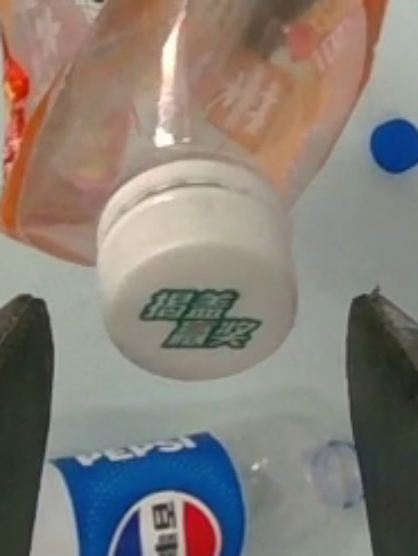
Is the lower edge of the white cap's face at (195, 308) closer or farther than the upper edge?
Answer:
farther
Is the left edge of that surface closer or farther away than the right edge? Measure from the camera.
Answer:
closer
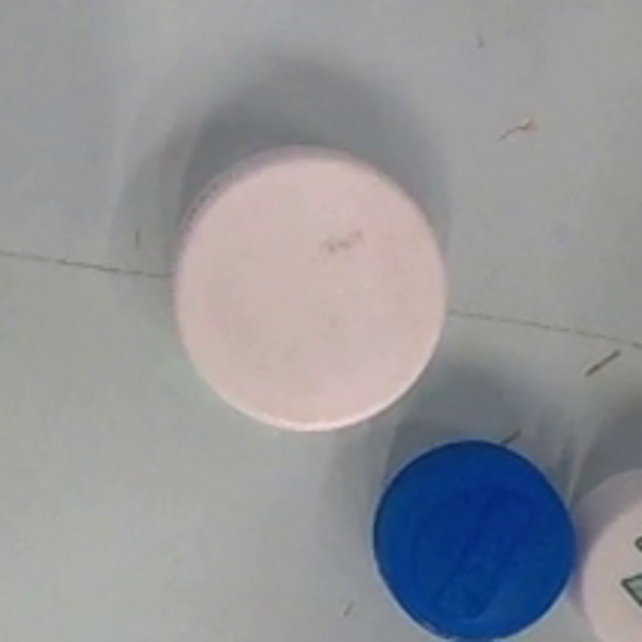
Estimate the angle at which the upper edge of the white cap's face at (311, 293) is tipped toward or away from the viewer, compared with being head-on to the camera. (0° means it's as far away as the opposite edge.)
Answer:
toward by 6 degrees
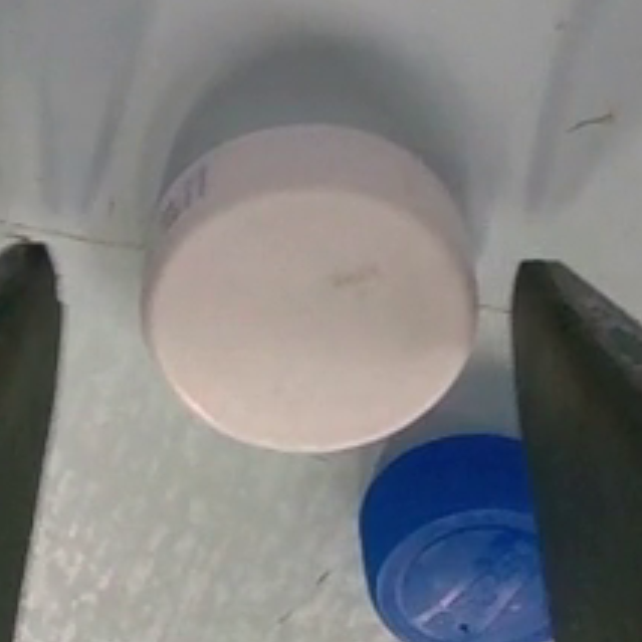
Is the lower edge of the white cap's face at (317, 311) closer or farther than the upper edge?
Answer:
farther
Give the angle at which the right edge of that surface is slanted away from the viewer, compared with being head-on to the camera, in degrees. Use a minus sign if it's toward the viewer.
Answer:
0
